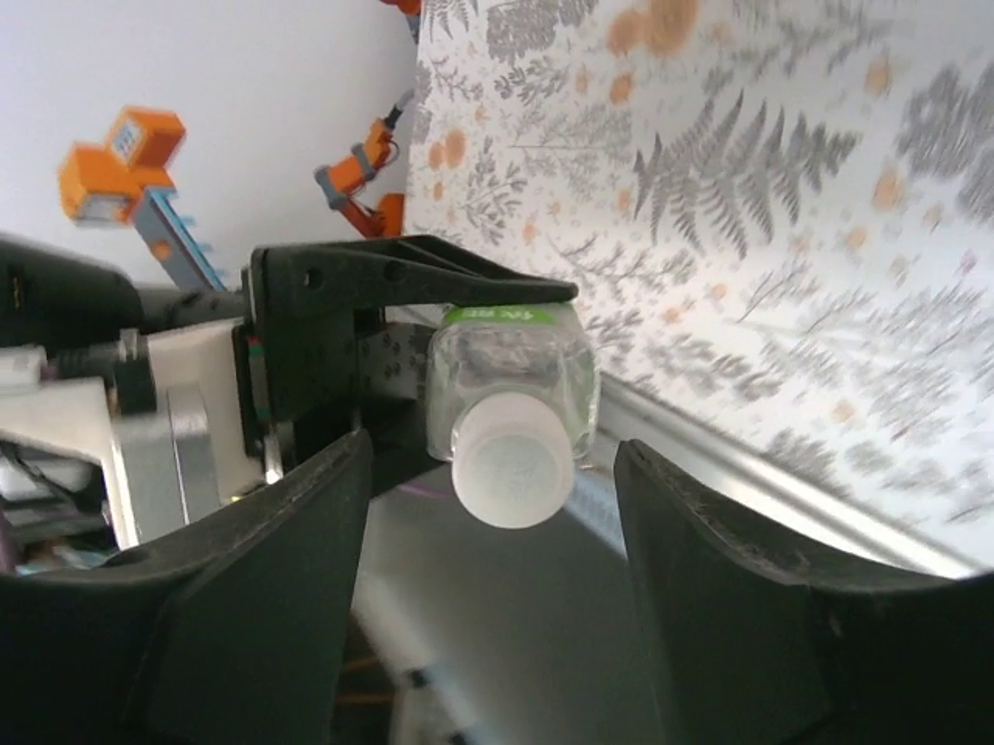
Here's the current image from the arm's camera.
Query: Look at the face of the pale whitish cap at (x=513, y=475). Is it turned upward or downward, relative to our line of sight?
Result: down
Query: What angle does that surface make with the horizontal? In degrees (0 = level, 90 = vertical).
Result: 51 degrees
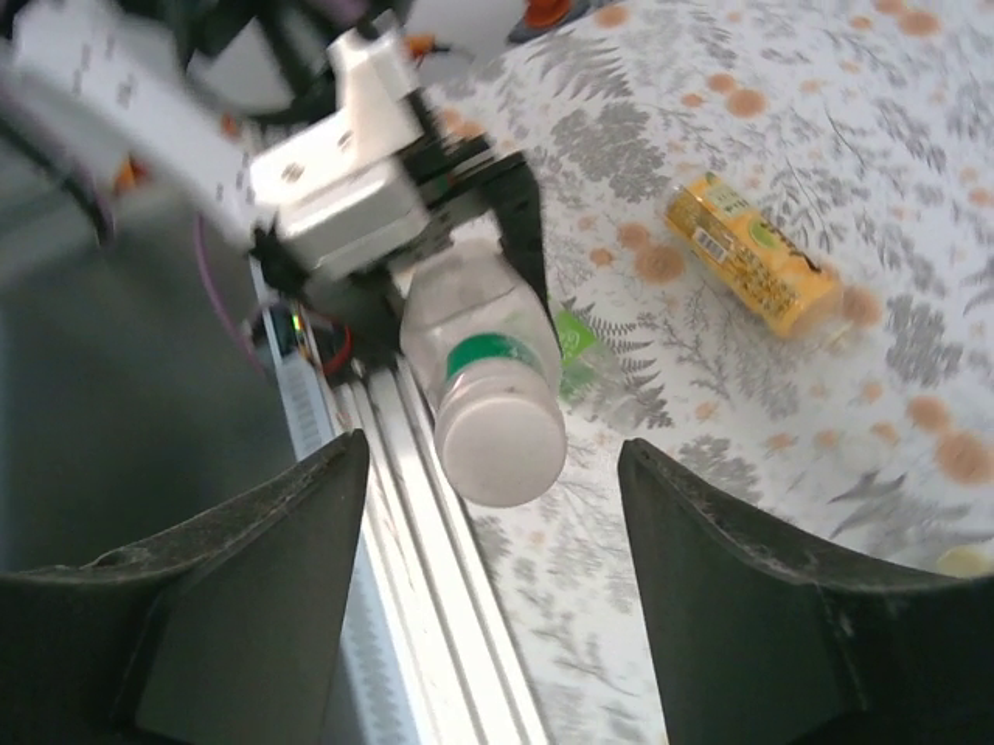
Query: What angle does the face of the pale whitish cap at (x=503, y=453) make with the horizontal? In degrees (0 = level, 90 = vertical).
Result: 44 degrees
